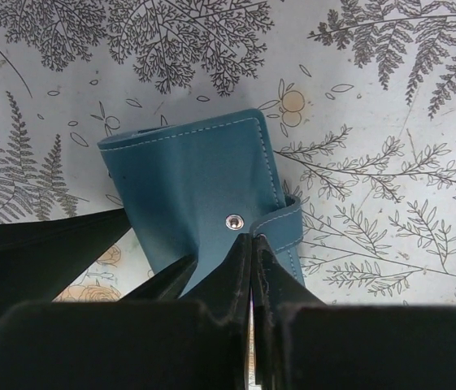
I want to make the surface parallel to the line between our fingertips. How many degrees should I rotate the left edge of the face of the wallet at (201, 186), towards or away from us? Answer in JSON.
{"turn": "towards", "degrees": 2}

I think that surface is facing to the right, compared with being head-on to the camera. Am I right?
no

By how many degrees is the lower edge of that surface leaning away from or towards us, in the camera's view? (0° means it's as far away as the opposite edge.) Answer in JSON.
{"direction": "away", "degrees": 26}

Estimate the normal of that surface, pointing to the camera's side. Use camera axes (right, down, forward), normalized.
(-0.10, 0.46, -0.88)

